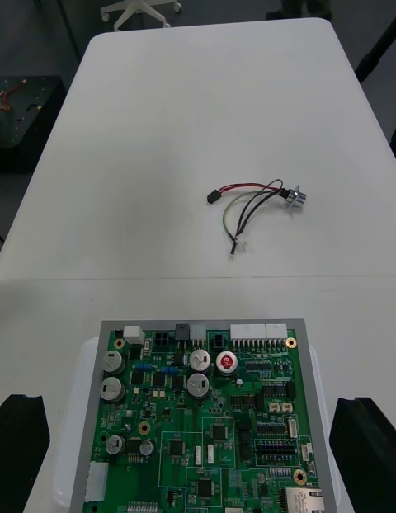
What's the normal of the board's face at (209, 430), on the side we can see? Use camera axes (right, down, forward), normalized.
x=-0.08, y=-0.51, z=-0.86
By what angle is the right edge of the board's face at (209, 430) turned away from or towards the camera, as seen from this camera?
towards by 3 degrees
